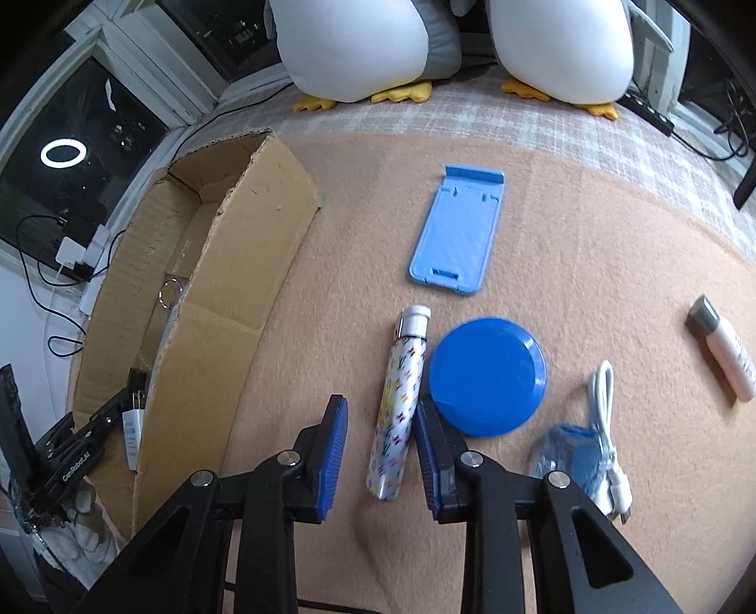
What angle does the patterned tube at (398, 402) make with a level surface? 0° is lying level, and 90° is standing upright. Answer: 4°
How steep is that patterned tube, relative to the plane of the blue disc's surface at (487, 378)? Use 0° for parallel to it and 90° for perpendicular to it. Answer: 5°
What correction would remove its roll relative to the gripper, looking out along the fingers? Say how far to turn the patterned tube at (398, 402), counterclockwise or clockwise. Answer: Turn it CCW by 12°
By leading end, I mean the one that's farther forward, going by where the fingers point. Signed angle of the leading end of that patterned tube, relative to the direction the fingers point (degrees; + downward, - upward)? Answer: -57
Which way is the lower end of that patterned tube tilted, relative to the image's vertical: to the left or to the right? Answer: Left
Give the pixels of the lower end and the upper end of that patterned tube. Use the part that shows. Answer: (379, 499) and (414, 304)
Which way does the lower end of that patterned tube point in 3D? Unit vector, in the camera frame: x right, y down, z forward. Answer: [-0.19, 0.91, -0.37]
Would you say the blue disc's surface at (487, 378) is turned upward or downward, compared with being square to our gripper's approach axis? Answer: Up
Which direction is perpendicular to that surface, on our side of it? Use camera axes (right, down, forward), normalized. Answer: [-0.30, -0.32, -0.90]
